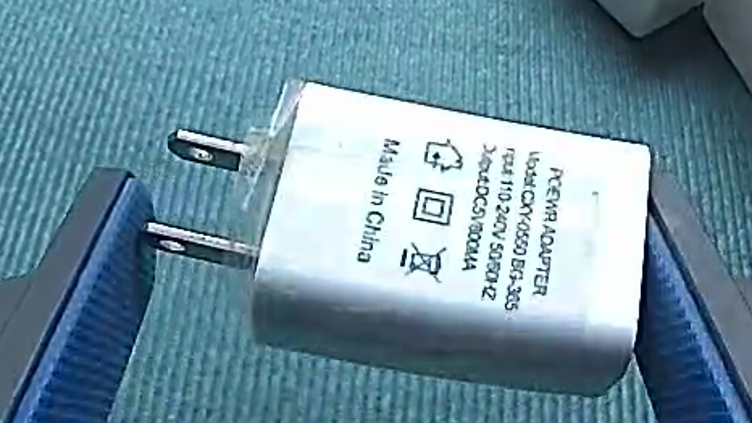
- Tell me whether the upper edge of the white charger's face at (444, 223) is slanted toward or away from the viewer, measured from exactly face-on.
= away from the viewer
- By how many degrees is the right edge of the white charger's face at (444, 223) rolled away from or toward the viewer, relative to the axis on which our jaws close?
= 3° away from the viewer
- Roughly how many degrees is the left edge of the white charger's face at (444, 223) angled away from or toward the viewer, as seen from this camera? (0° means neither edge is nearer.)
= 7° toward the viewer
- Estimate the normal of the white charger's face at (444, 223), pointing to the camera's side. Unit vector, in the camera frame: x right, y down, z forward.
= [0.06, -0.36, -0.93]
